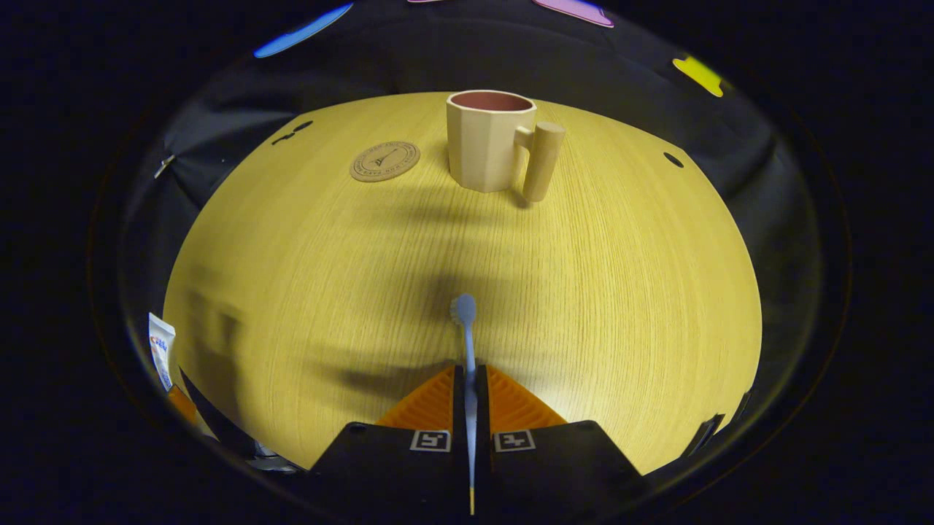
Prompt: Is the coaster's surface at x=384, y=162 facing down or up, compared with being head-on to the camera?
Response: up

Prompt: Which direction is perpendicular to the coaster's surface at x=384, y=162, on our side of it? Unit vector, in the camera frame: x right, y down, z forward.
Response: [-0.01, -0.42, -0.91]

